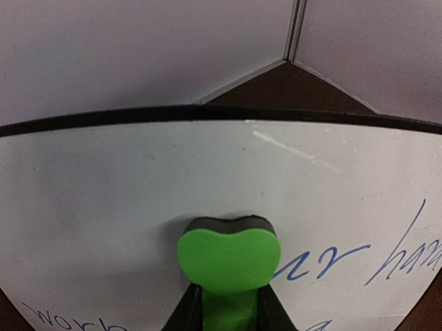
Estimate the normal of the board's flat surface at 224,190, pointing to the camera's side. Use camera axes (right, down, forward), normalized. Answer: [0.05, 0.34, -0.94]
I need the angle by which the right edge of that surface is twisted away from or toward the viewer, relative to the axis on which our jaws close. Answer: 5 degrees away from the viewer
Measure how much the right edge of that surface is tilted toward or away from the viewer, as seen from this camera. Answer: 4 degrees away from the viewer
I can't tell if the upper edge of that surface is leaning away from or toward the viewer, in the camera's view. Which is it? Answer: Toward the viewer
